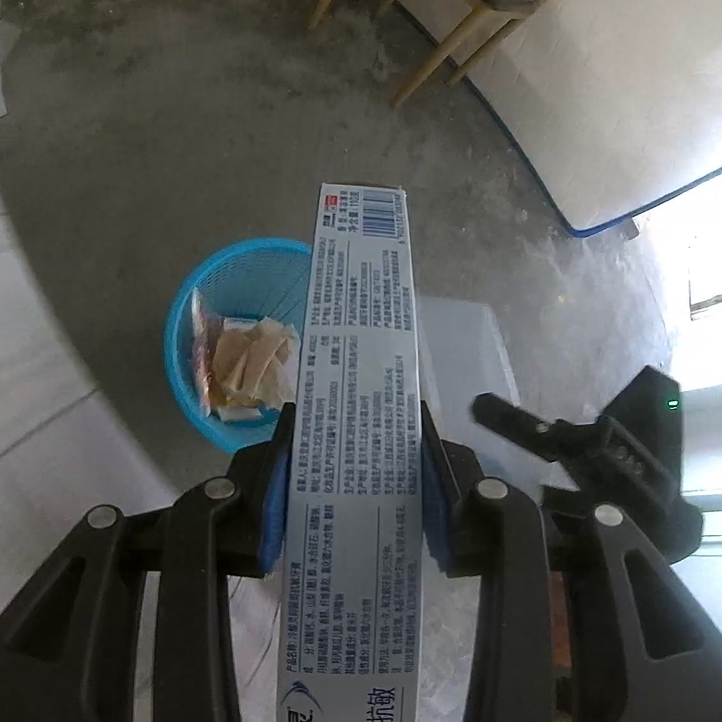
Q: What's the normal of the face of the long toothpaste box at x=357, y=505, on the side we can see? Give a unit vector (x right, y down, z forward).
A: x=0.09, y=-0.47, z=-0.88
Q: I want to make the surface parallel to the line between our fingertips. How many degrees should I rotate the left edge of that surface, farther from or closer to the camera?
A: turn it farther from the camera by 3°
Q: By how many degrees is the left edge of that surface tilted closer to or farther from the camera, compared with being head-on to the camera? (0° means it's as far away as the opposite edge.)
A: closer by 5°
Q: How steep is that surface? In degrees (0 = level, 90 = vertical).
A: 29°
